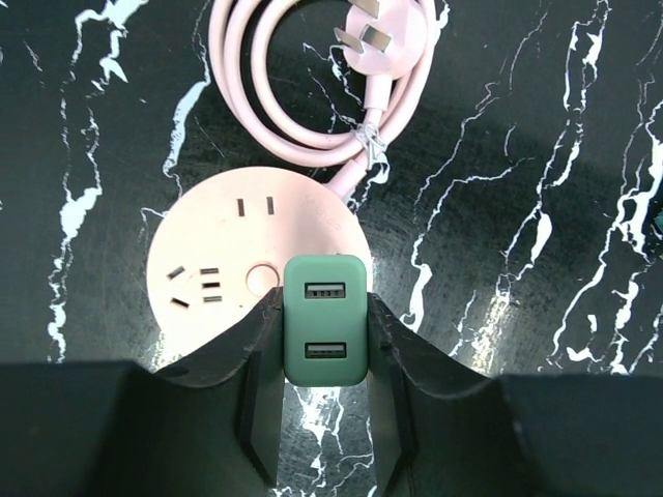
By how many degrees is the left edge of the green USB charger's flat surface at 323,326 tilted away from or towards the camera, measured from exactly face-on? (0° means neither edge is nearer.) Away from the camera by 4°
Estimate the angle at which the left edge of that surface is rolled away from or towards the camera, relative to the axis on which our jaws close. Away from the camera by 3°
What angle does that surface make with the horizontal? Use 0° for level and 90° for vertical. 18°
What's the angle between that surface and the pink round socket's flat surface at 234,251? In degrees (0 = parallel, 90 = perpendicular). 16°
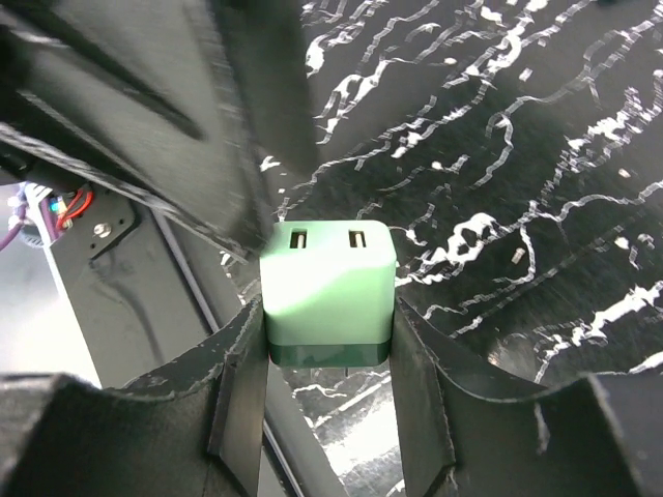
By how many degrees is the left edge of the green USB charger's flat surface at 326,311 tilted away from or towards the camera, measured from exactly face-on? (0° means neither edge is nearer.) Away from the camera by 2°
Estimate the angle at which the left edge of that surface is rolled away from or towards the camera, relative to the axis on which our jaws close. Away from the camera by 1°
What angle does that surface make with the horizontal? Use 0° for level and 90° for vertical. 40°
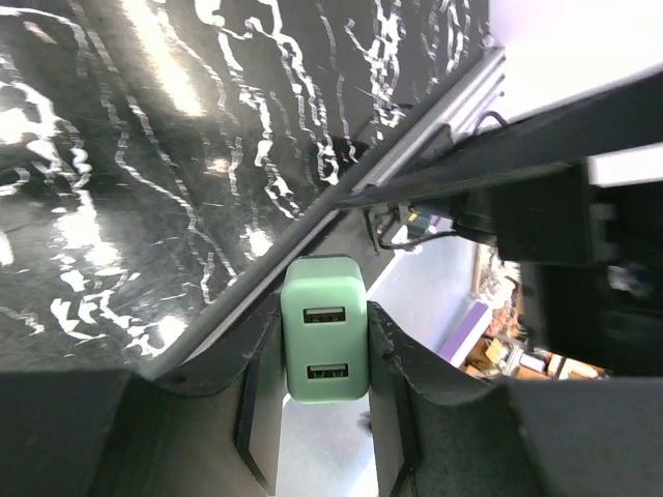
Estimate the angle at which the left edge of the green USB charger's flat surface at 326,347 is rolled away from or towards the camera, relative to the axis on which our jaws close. Towards the camera by 2°
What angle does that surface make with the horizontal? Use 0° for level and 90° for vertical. 51°
